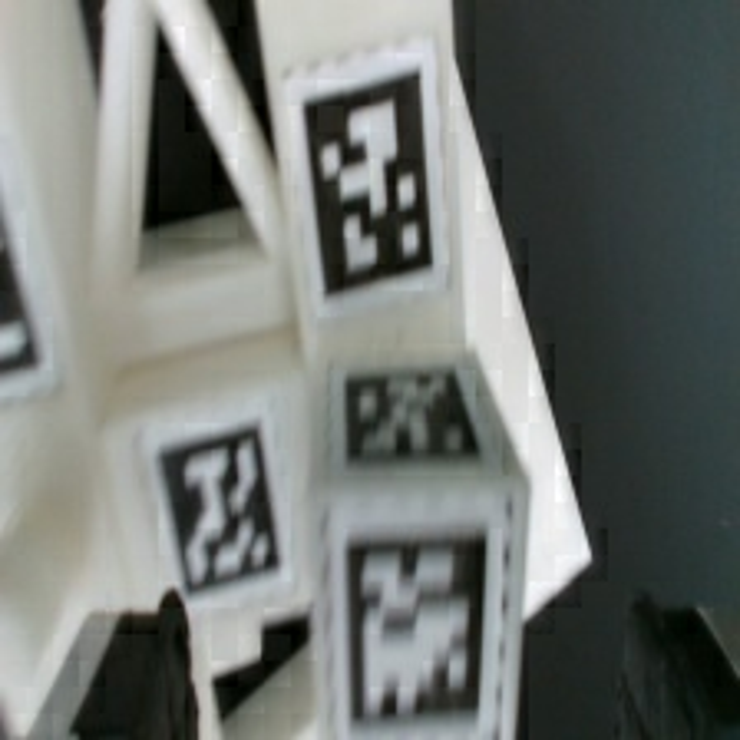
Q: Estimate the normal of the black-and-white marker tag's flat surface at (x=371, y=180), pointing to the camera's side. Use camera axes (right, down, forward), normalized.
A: x=0.05, y=0.39, z=-0.92
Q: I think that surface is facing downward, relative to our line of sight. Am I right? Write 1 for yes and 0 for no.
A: 1
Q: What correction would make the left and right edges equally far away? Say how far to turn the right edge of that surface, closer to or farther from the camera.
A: Turn it closer to the camera by 3°
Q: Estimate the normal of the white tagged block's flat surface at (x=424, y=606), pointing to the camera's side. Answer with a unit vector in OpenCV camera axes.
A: x=0.05, y=0.40, z=-0.92
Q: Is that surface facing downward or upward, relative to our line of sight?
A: Downward
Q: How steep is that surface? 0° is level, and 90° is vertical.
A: 1°
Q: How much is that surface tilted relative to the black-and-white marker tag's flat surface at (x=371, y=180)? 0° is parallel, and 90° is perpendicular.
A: 1°
